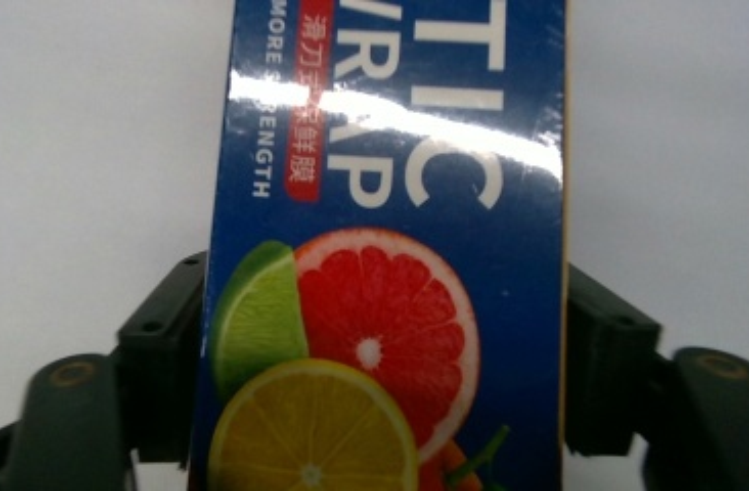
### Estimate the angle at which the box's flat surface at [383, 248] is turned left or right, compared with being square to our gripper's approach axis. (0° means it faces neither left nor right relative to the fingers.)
left by 3°

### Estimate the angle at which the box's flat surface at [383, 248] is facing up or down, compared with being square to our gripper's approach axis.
up by 25°

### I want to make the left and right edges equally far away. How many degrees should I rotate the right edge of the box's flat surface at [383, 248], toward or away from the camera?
turn it toward the camera by 5°

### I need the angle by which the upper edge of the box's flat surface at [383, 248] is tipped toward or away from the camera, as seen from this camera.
away by 6°

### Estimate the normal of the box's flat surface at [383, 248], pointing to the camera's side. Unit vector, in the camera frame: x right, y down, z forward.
x=0.06, y=-0.12, z=-0.99

